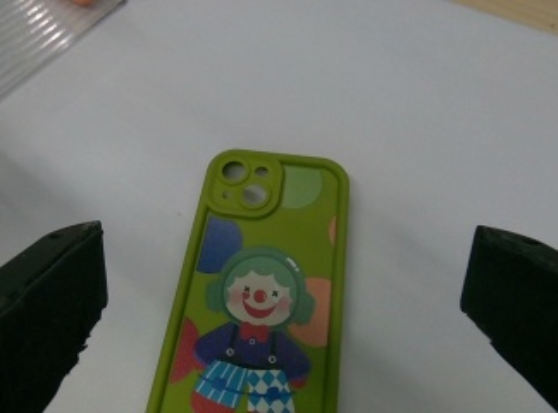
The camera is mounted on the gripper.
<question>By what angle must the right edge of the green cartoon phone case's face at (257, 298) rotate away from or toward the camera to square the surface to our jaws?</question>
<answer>Turn it away from the camera by 6 degrees.</answer>
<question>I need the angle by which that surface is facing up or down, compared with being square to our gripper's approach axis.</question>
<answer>Up by 45 degrees.</answer>
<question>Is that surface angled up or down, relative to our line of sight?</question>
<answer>Up.</answer>
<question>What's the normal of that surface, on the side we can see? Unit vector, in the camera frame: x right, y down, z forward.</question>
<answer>(-0.01, -0.45, -0.89)</answer>
